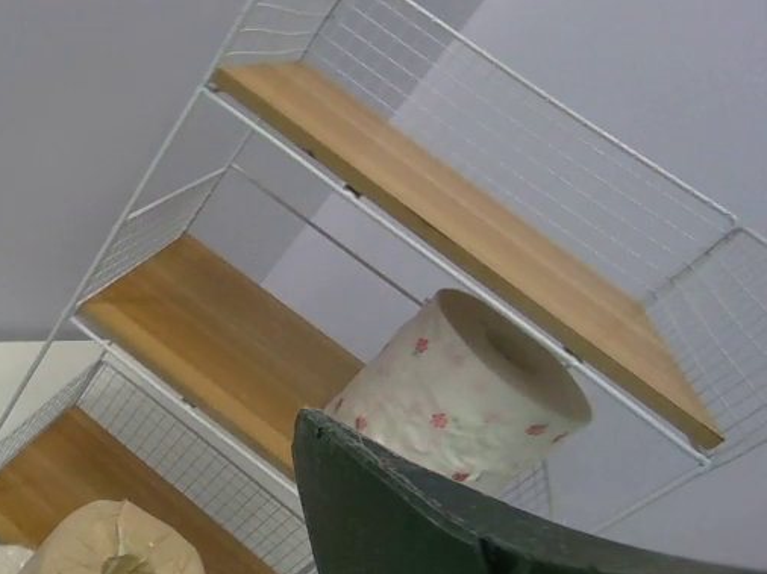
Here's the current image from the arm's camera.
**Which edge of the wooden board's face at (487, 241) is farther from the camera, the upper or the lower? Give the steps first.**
Normal (right, down, forward): (0.62, -0.71, -0.34)
Result: the upper edge

